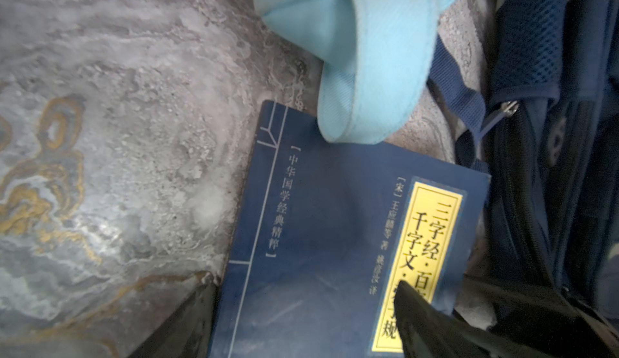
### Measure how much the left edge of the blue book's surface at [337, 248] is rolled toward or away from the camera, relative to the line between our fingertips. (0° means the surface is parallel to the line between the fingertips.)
toward by 16°

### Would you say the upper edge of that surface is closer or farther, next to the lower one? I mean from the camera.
closer

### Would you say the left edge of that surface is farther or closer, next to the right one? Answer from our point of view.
closer

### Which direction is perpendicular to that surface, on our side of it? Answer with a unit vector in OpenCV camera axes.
x=0.31, y=0.11, z=-0.94

